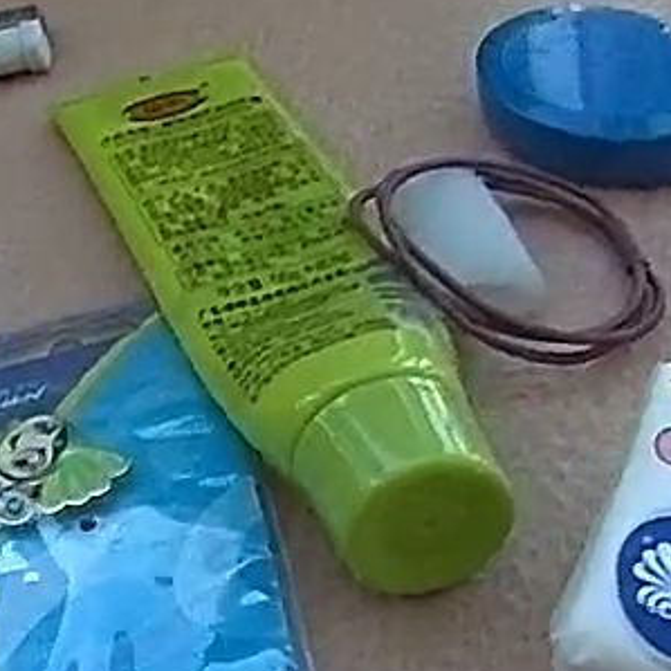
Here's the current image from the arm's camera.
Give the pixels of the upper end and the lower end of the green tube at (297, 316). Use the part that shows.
(124, 58) and (448, 588)
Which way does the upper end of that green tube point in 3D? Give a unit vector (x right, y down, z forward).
[-0.31, -0.53, 0.79]
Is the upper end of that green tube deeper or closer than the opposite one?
Deeper
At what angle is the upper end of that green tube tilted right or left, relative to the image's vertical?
Left by 31°
